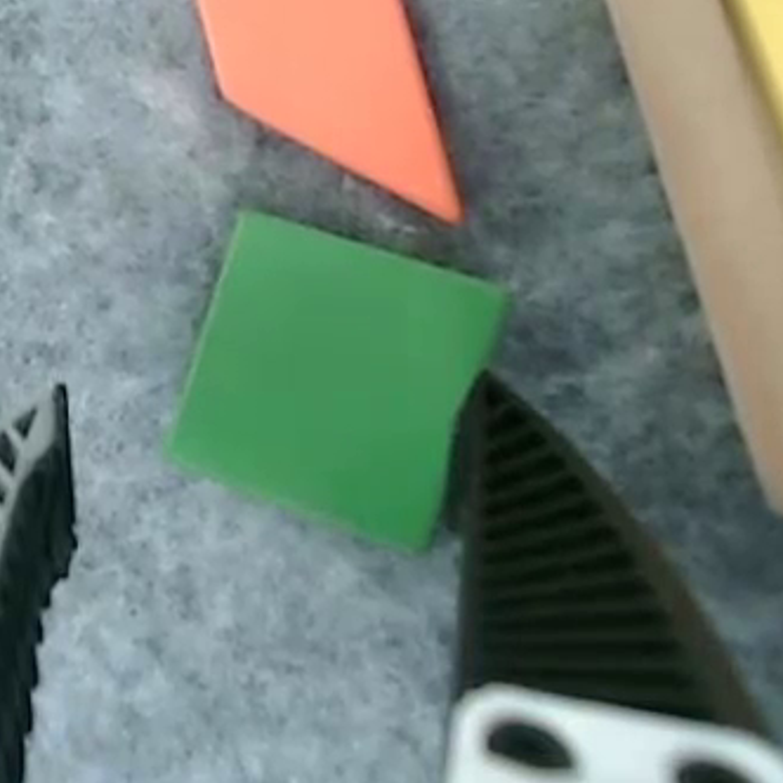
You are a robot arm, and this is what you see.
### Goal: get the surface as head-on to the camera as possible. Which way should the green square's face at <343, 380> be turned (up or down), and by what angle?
Turn it up by 5°

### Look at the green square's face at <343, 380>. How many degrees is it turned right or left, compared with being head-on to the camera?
Left by 5°

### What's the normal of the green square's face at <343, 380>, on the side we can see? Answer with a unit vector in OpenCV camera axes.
x=-0.05, y=0.10, z=-0.99

